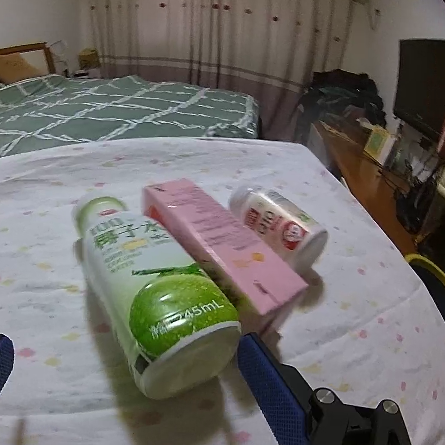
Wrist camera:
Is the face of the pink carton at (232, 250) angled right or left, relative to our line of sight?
right
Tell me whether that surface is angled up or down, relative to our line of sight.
up
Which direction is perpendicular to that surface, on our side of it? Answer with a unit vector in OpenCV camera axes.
x=0.20, y=-0.79, z=-0.57
